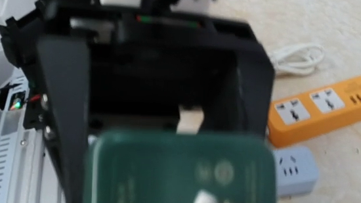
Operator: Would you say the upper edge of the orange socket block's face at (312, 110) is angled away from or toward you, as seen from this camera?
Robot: away
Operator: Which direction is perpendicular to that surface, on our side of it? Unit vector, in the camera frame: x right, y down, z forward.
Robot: x=-0.12, y=-0.69, z=-0.71
